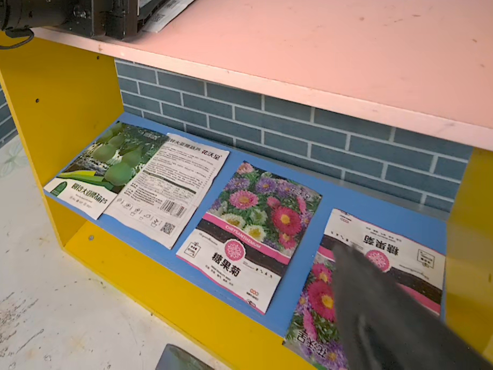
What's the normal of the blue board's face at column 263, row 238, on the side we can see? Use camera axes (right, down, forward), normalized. x=0.04, y=-0.68, z=-0.73
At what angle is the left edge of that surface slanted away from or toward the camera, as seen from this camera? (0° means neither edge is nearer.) 5 deg toward
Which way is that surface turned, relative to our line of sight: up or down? Up
